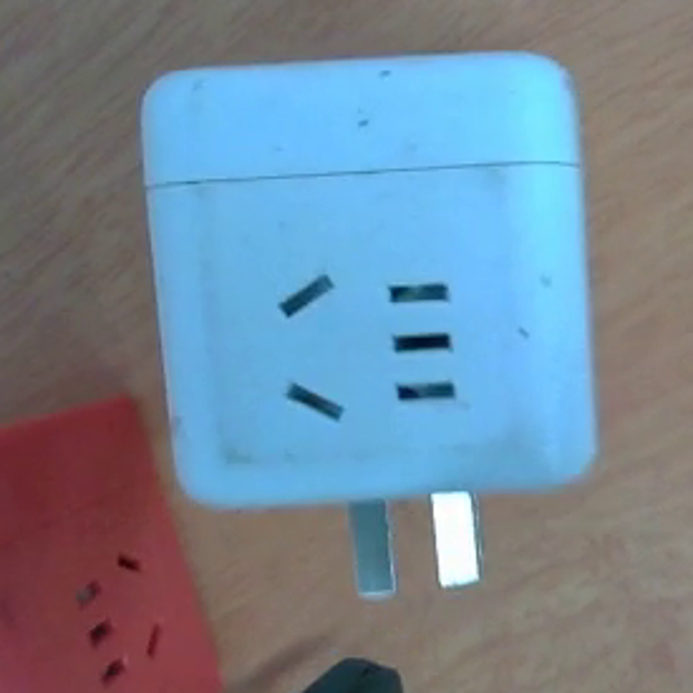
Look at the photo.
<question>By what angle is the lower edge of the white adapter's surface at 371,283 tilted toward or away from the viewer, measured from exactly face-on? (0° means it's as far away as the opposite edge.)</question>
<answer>2 degrees away.</answer>
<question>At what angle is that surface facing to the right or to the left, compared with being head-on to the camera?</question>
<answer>11 degrees left.</answer>
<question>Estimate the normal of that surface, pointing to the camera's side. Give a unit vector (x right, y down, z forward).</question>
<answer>(-0.21, 0.09, -0.97)</answer>
